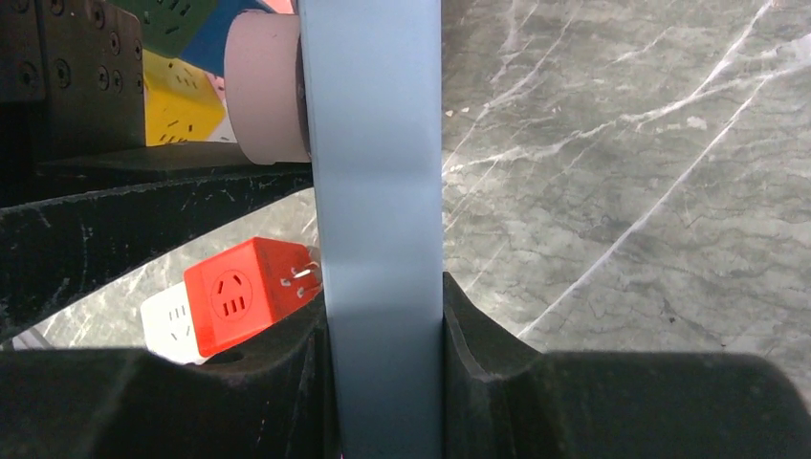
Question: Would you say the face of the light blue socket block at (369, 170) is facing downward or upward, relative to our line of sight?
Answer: Down

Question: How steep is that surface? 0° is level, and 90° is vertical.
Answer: 35°

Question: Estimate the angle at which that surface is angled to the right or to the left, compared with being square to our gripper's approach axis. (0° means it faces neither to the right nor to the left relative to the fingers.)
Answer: 2° right

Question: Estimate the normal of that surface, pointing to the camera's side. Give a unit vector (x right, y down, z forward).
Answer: [0.01, 0.28, -0.96]

